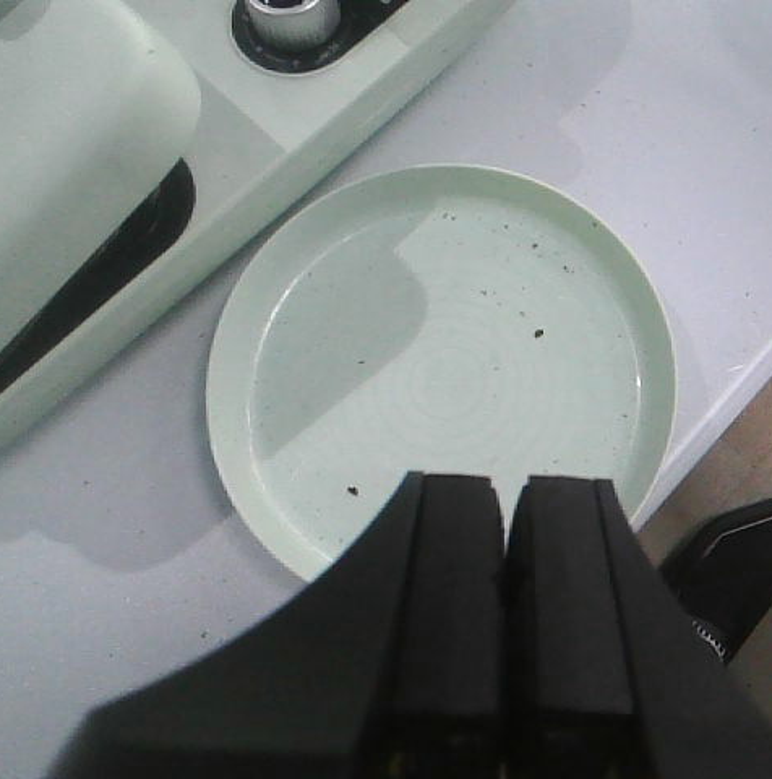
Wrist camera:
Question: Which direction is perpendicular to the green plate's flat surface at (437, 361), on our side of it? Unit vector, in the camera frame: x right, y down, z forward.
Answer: x=-0.13, y=-0.24, z=-0.96

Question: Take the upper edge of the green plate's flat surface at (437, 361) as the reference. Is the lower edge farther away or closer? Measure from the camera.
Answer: Closer

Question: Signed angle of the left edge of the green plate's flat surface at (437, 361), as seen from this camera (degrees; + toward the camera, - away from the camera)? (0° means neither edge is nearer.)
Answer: -4

